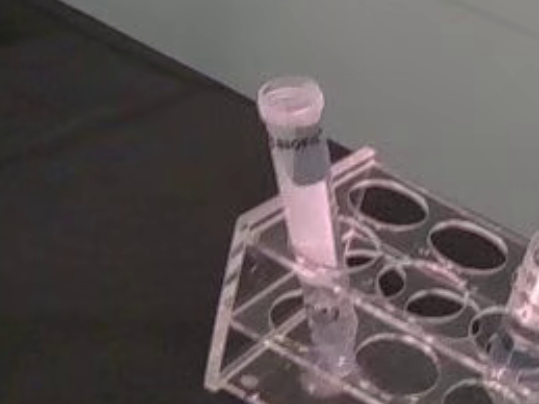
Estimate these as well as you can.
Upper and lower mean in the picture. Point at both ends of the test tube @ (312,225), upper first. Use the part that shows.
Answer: (286,77) and (340,375)
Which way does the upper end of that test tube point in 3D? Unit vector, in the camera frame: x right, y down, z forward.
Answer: [-0.17, -0.85, -0.49]
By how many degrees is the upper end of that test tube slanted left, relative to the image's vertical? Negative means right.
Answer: 10
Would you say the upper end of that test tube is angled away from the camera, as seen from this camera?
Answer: No.
